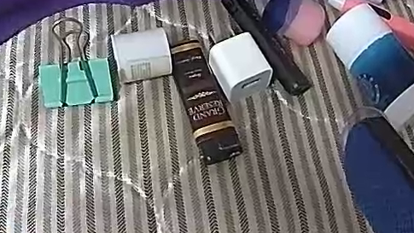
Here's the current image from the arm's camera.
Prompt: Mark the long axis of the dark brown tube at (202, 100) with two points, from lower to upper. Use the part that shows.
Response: (225, 160) and (179, 40)

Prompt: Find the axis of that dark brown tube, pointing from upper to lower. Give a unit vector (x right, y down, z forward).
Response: x=0.33, y=0.87, z=-0.37

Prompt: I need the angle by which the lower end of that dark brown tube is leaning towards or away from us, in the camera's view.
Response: towards by 24°

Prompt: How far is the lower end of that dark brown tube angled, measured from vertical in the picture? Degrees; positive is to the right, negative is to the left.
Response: 21

